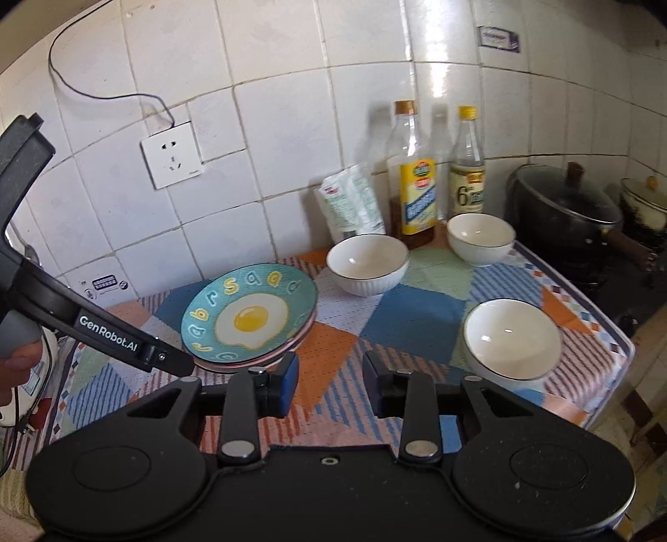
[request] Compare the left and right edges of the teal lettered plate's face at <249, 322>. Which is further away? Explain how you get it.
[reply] Normal (right, down, forward): (-0.14, -0.80, -0.58)
Result: left
